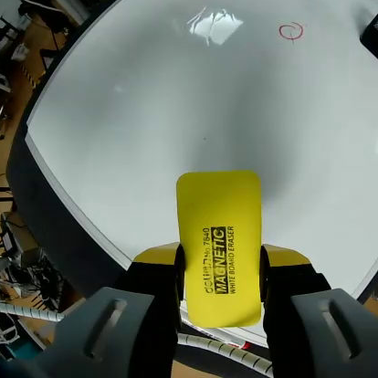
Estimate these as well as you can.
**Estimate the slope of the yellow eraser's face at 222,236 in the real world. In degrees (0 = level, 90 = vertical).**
8 deg.

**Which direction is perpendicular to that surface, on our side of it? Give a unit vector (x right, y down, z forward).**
[-0.17, -0.09, -0.98]

